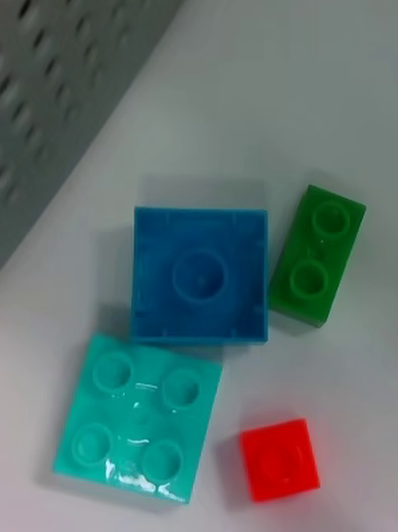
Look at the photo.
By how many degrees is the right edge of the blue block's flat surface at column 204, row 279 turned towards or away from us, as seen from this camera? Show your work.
Normal (right, down, forward): (-0.01, -0.18, -0.98)
Result: 0 deg
